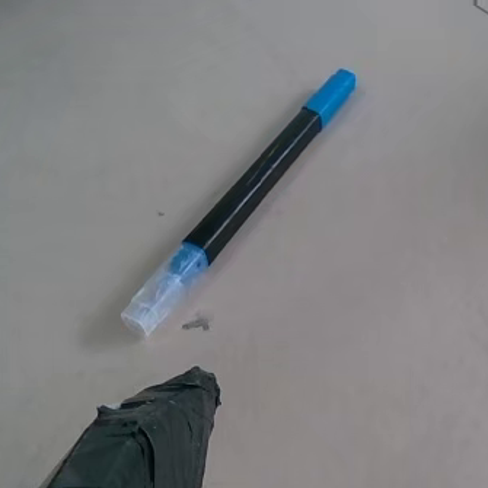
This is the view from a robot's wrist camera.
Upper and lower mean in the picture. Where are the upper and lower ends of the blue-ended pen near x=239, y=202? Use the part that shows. x=352, y=73 and x=130, y=328
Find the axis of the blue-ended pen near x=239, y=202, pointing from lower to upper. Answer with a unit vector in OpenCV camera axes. x=0.55, y=-0.67, z=0.49
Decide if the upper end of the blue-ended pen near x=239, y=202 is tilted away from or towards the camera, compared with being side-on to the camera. away
